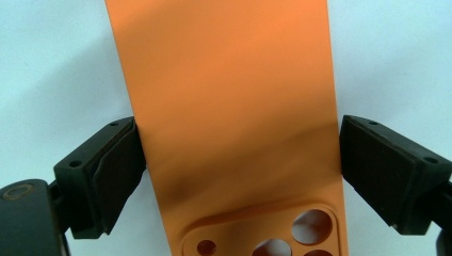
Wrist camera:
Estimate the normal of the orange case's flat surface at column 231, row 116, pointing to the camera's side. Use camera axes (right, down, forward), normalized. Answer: [0.04, 0.20, -0.98]
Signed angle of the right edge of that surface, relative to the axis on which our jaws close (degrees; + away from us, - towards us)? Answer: 3
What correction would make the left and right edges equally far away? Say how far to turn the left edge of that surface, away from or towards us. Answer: turn it 4 degrees away from us
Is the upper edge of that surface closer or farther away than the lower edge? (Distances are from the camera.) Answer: closer
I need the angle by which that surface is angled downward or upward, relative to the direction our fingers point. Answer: 7 degrees up
